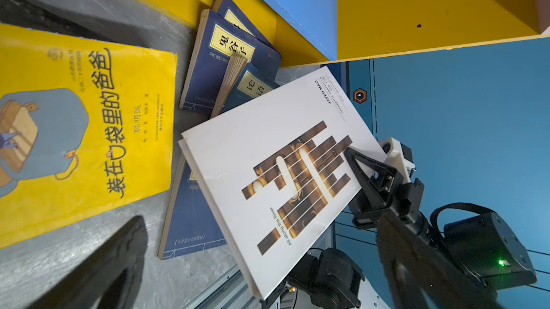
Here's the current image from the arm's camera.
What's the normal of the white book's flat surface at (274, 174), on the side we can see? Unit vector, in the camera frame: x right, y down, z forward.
x=0.47, y=-0.27, z=-0.84
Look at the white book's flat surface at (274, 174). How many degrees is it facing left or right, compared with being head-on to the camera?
Right by 29°
